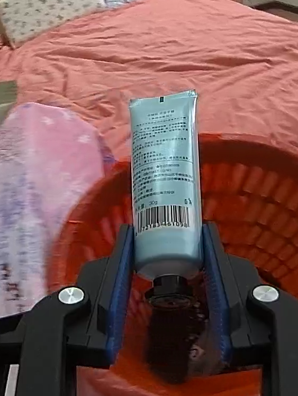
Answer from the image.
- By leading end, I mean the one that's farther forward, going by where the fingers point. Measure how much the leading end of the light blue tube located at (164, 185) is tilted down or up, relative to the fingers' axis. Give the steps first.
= Ends: upper (165, 90); lower (164, 279)
Axis, lower to upper (right, down, forward): x=0.03, y=-0.85, z=0.53
Fingers: x=0.06, y=-0.39, z=0.92
Result: 36 deg up
